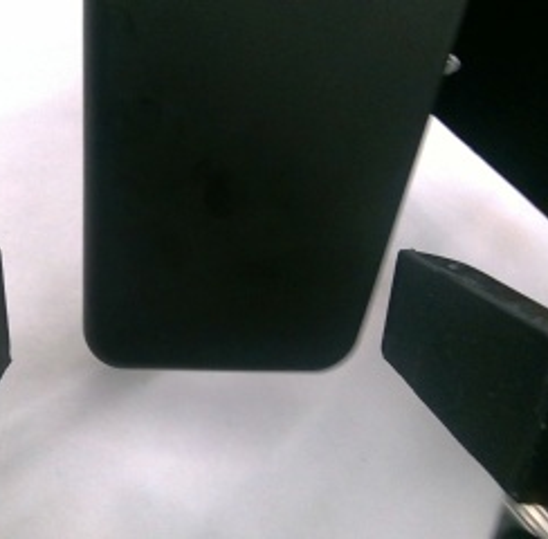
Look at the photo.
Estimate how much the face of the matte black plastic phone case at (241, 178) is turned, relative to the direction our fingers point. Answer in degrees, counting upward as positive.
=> -7
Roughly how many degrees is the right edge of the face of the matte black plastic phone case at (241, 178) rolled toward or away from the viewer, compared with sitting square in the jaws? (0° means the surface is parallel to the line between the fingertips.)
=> 3° away
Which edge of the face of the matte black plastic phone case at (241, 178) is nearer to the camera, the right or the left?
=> left
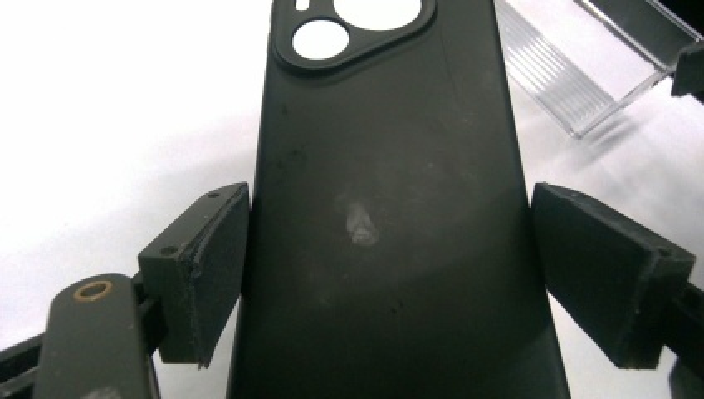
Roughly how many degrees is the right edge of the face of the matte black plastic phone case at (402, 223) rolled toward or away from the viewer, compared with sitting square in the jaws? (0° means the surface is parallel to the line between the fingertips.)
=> 3° toward
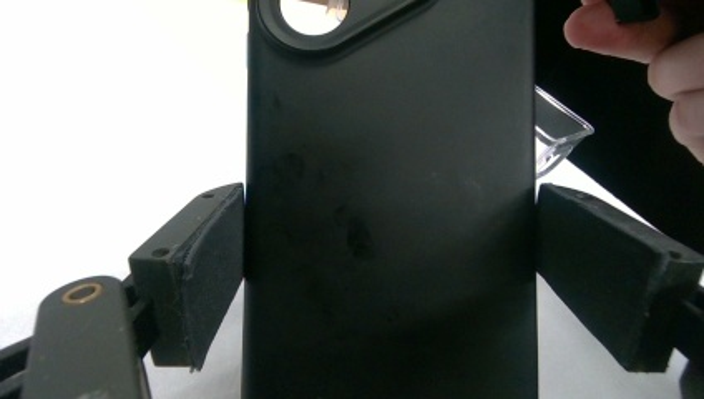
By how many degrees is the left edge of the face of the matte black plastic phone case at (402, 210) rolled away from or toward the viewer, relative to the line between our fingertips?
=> 1° away
